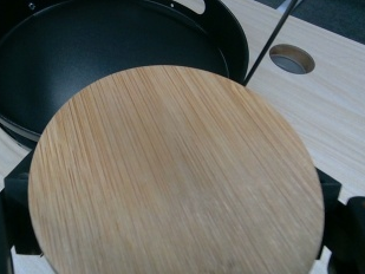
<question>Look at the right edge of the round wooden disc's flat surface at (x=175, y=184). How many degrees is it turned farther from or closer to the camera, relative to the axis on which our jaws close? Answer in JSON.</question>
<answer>{"direction": "none", "degrees": 0}</answer>
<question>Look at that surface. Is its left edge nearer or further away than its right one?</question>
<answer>Nearer.</answer>
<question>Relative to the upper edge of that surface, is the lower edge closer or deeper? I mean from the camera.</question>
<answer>Closer.</answer>
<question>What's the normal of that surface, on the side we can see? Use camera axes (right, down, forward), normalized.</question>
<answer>[0.16, -0.51, -0.85]</answer>
